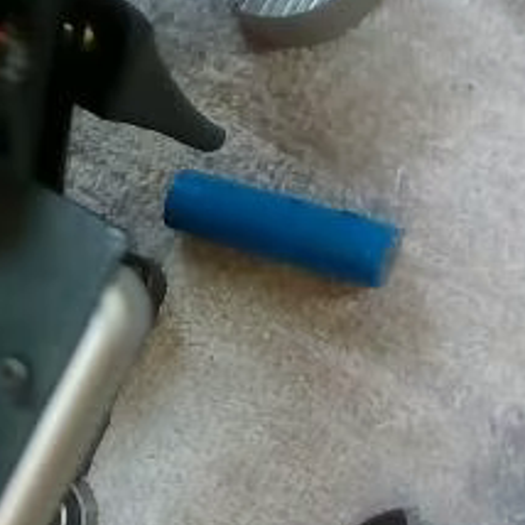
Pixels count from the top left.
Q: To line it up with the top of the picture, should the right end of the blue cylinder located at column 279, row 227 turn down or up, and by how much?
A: turn it 16° up
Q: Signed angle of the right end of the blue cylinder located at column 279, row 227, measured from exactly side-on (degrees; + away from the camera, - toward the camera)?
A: -15
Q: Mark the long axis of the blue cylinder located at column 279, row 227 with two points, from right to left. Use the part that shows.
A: column 395, row 259 and column 167, row 196
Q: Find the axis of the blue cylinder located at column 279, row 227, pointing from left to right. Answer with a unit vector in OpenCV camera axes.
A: (0.92, 0.28, -0.27)
